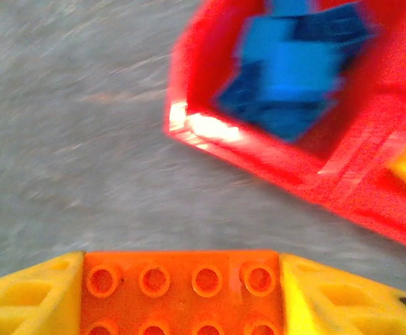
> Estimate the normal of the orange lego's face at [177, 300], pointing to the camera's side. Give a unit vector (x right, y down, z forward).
[0.05, -0.23, -0.97]
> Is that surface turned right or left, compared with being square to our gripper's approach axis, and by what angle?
Left by 1°
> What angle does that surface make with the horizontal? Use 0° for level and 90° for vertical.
10°
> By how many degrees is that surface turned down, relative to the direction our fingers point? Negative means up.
-40
